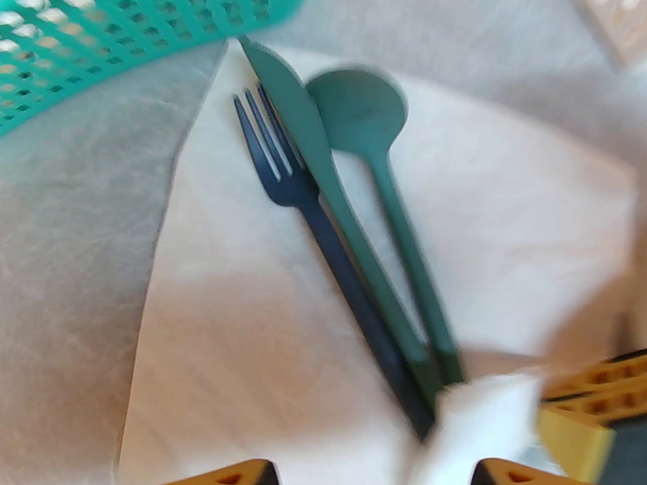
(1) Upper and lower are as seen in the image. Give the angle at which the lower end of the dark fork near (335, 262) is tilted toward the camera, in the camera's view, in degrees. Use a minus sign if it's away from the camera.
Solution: 5
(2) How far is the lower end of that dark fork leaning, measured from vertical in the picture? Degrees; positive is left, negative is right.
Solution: -30
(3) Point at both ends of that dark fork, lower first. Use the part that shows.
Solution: (434, 432) and (241, 91)
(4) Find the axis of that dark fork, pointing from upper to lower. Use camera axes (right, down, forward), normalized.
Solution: x=0.49, y=0.86, z=-0.13
